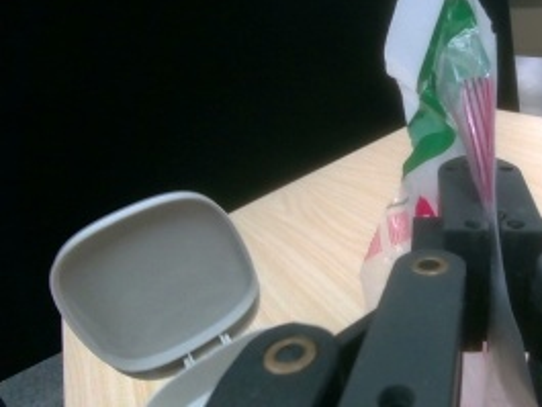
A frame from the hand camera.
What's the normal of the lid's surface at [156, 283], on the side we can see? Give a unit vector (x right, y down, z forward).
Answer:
x=0.35, y=0.28, z=-0.89
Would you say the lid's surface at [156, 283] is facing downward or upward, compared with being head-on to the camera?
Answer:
down
